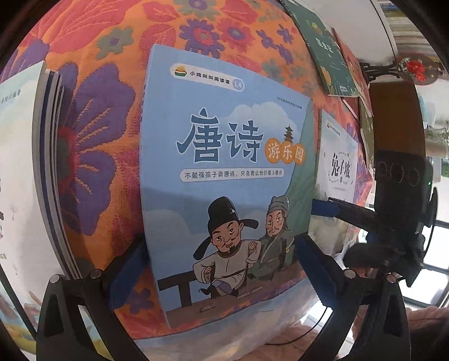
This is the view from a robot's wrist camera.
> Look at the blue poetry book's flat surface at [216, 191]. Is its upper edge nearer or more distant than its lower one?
Nearer
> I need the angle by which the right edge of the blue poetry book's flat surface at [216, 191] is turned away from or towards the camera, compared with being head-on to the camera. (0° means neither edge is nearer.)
29 degrees away
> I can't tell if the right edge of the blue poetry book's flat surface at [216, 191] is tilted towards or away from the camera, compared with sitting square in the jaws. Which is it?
Away
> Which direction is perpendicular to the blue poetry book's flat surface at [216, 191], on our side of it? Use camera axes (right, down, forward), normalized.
[0.52, 0.10, -0.85]
